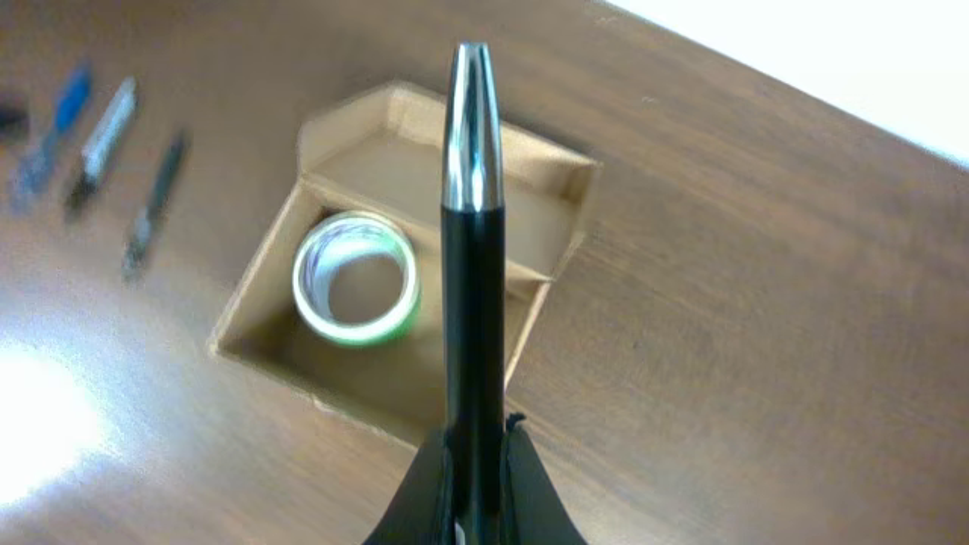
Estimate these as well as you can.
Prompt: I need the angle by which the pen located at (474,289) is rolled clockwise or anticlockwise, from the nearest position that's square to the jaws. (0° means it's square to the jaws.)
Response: 1° anticlockwise.

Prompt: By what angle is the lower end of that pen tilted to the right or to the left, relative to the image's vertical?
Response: 1° right.

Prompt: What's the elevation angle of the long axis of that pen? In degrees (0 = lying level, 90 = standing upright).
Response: 28°.

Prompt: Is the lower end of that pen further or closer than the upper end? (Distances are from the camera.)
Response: Further.

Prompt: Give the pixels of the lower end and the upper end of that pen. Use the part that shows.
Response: (479,544) and (470,43)

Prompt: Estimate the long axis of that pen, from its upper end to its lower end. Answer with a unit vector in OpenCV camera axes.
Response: [0.01, 0.96, 0.27]

